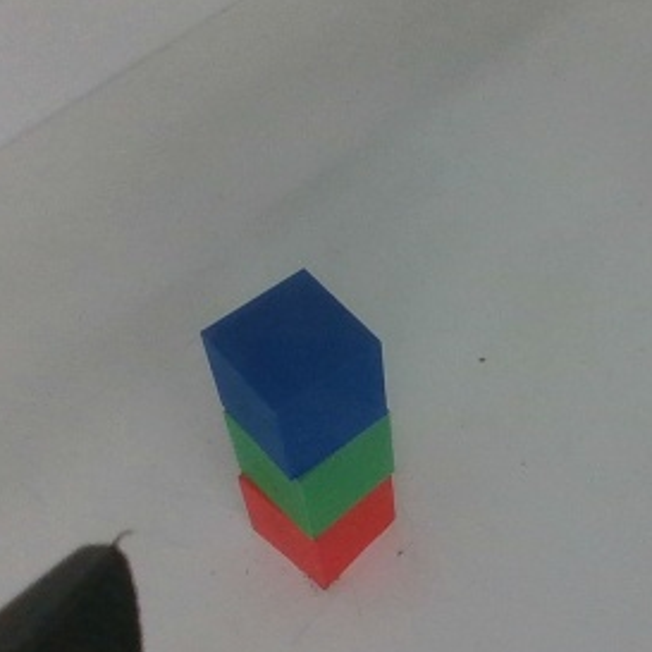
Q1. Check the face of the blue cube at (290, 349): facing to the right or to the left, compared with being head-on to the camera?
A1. left

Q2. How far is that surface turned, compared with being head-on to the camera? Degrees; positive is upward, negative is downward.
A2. 34

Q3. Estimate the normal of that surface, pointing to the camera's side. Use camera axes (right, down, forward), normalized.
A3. (-0.10, -0.57, -0.82)

